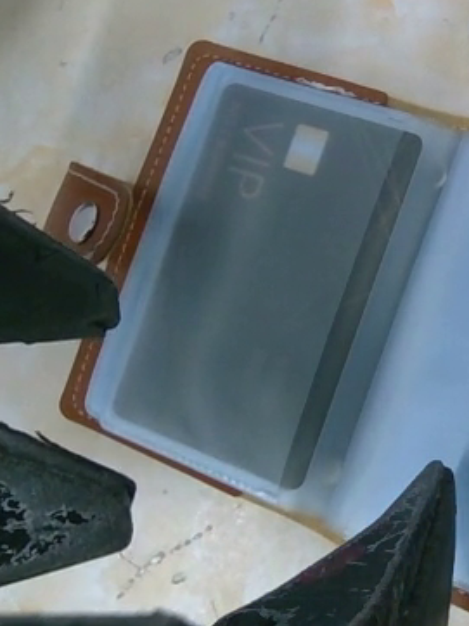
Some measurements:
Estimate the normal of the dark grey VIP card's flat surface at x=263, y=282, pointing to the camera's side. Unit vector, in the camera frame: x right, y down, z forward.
[-0.55, -0.14, -0.83]
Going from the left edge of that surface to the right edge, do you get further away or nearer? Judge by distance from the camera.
nearer
